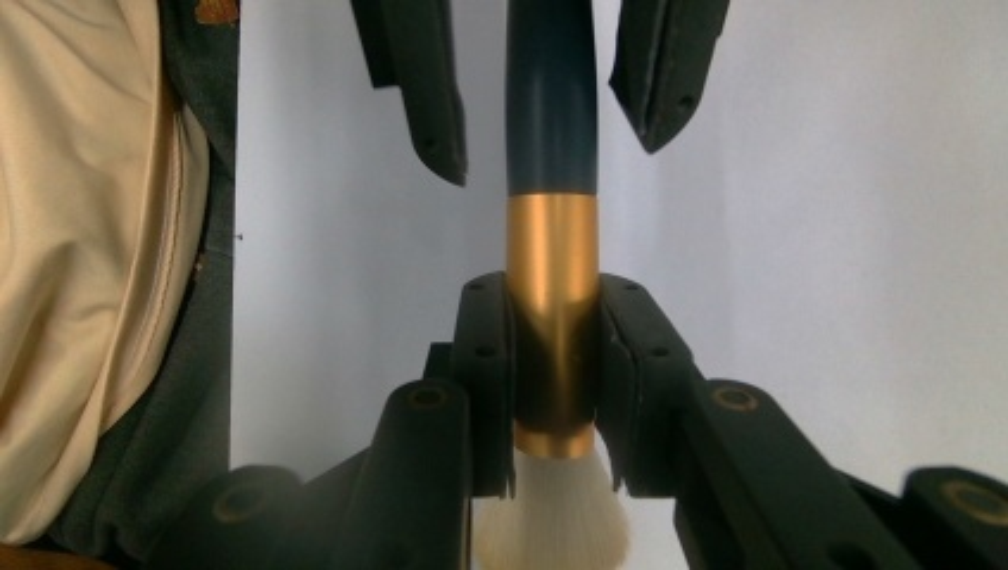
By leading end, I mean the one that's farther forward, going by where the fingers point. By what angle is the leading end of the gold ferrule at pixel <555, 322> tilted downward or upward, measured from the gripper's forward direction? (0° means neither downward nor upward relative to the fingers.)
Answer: Up by 75 deg
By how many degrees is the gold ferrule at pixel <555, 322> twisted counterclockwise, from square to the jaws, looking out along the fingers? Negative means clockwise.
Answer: 0
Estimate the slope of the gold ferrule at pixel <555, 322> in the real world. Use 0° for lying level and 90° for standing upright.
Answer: 4 deg
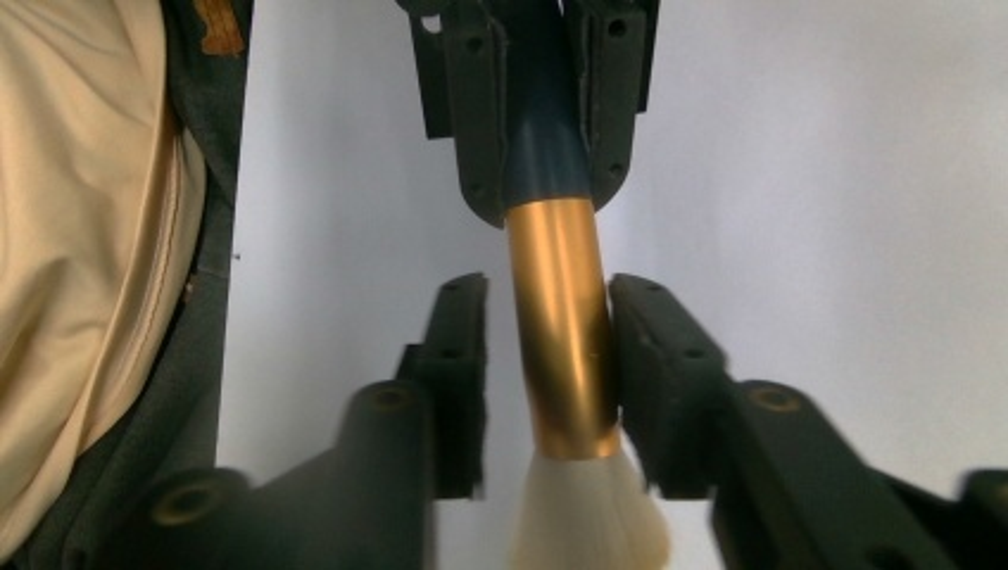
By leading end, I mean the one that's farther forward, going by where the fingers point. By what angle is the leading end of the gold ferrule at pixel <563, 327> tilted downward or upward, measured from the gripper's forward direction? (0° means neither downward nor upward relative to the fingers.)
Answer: Up by 68 deg
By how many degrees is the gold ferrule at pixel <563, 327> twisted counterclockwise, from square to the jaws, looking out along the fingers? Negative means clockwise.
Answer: 6
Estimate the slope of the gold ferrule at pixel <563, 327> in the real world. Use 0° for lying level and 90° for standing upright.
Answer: 1 deg
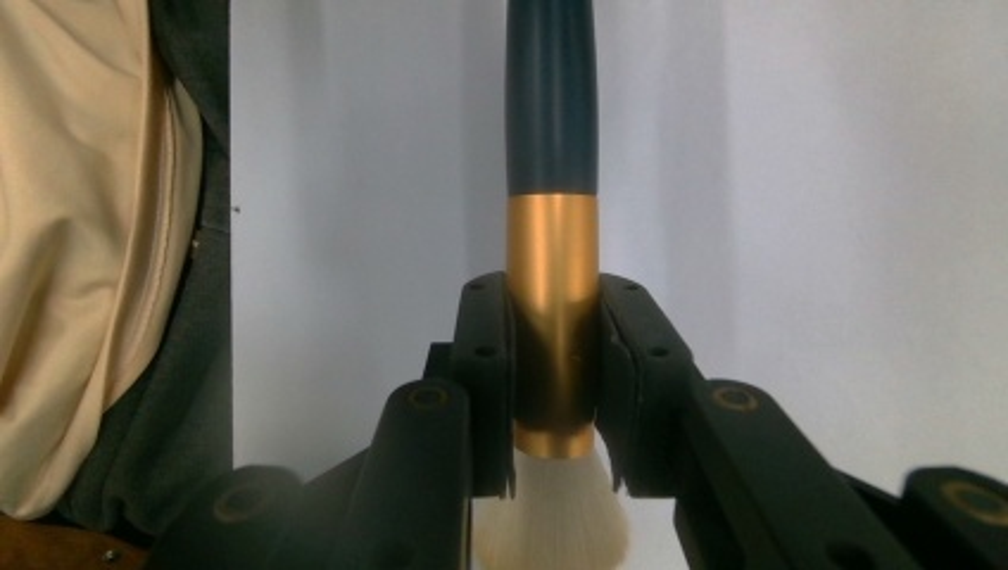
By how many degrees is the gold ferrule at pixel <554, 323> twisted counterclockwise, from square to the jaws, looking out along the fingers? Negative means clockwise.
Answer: 4
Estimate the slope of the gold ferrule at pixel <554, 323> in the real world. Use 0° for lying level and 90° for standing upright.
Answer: 8 deg
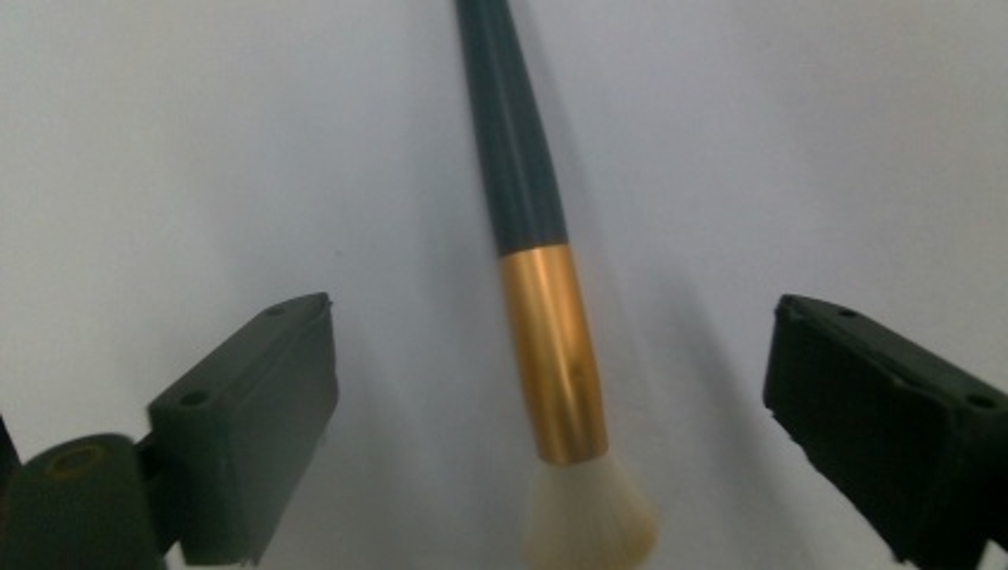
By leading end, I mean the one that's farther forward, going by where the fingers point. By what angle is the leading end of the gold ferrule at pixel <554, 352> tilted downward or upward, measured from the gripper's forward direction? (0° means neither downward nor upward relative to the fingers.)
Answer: Up by 67 deg
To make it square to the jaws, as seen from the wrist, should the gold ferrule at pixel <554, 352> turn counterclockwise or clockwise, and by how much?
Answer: Turn it CW by 13 deg
